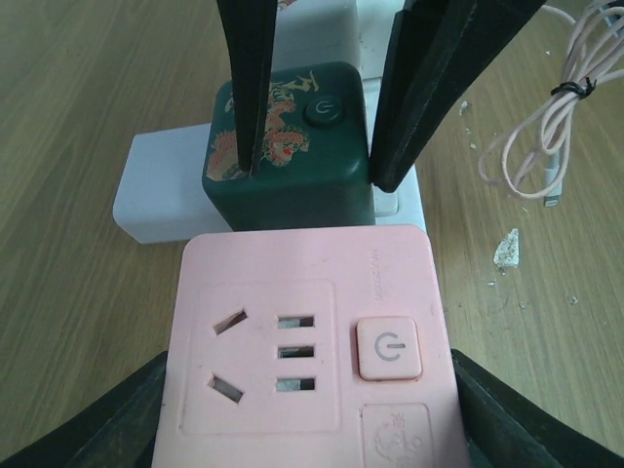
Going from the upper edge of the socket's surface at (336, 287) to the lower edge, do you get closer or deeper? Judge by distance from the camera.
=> Closer.
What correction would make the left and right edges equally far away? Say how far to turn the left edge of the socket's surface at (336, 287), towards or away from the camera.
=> 0°.
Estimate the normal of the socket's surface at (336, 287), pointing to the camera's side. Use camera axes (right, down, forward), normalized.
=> x=-0.05, y=-0.48, z=-0.88
